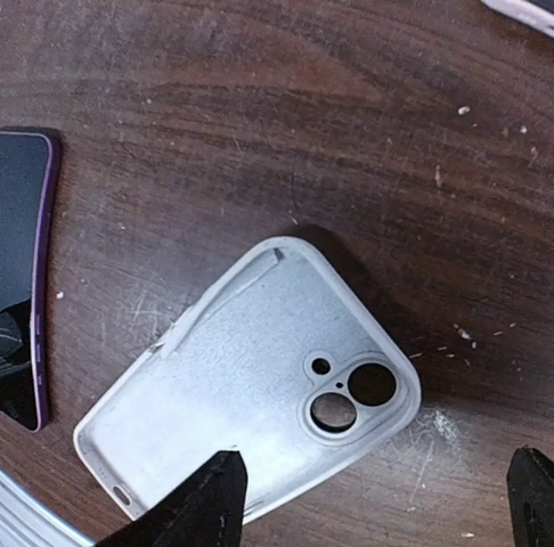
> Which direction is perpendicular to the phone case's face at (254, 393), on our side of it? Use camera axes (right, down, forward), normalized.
x=-0.30, y=0.11, z=-0.95
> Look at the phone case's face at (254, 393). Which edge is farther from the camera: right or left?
Left.
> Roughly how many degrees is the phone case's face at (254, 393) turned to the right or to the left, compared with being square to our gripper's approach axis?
Left by 3 degrees.
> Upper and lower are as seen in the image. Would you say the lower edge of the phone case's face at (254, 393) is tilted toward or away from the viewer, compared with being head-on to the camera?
Away.
